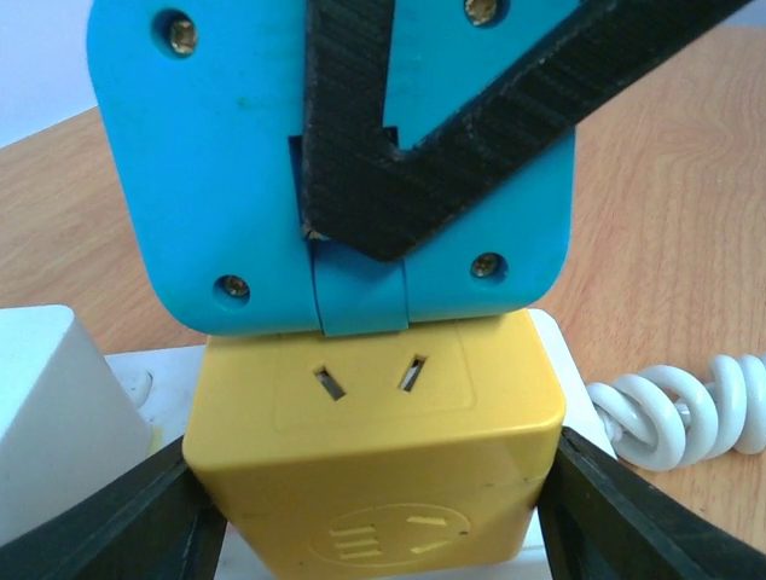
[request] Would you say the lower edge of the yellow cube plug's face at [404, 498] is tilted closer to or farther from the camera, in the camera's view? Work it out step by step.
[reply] Normal (right, down, forward): (0.08, 0.66, -0.74)
Result: farther
